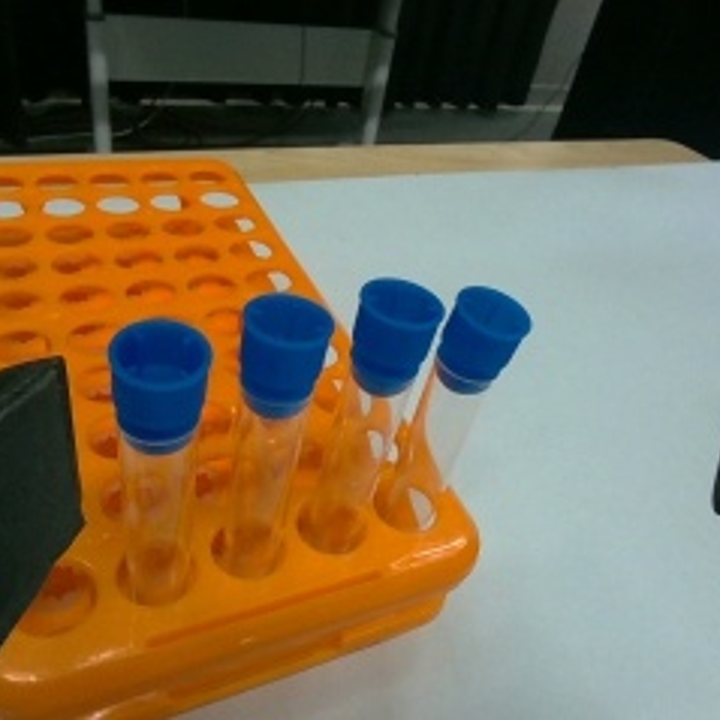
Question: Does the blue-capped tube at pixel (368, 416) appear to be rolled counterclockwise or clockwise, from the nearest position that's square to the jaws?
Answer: Clockwise

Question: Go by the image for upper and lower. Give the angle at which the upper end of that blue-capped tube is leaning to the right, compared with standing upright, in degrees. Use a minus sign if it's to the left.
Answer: 2

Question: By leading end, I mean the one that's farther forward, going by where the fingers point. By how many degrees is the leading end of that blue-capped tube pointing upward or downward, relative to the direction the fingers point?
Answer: 64° downward

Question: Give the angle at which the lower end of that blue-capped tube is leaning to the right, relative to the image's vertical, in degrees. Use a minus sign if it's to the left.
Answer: -18

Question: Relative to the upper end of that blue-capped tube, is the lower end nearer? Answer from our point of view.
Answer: No

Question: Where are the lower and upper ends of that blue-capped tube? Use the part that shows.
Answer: (324, 551) and (411, 283)

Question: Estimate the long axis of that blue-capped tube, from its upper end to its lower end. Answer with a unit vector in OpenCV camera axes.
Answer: (-0.20, 0.71, 0.67)

